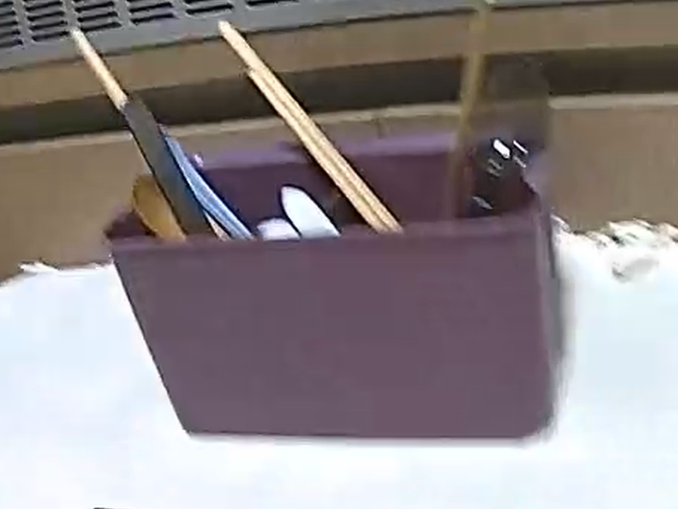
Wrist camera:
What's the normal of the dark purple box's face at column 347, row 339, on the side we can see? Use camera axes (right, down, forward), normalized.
(-0.27, 0.50, -0.82)
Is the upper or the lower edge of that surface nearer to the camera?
upper
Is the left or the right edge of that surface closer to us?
right
